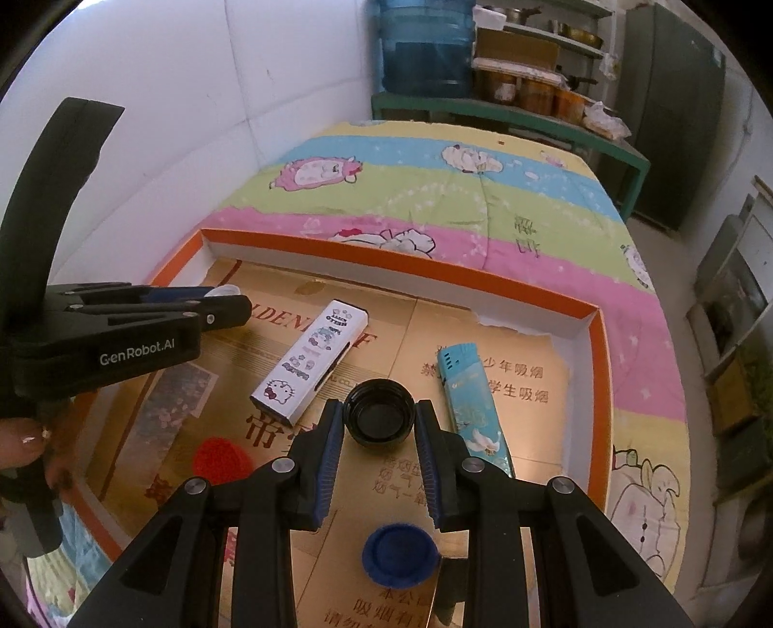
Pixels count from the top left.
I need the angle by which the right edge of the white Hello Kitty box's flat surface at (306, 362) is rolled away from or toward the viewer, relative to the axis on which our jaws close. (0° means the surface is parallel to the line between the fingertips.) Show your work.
Normal (right, down, forward): x=0.06, y=-0.67, z=-0.74
Line between the fingertips: x=1.00, y=0.00, z=0.02
Result: Away by 3 deg.

